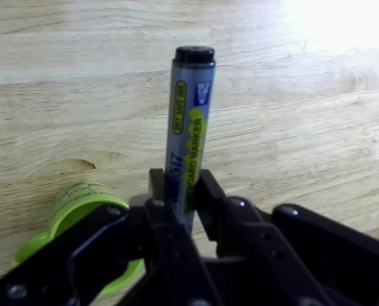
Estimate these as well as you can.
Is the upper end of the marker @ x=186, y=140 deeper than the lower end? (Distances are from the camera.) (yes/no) No
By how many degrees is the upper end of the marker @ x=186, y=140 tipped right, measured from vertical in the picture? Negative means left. 5
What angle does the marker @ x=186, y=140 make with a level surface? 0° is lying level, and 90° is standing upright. 21°
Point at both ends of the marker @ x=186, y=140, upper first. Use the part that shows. x=195, y=45 and x=177, y=230
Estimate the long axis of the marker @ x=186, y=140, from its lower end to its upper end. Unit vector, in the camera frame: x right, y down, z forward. (0.09, -0.89, -0.44)
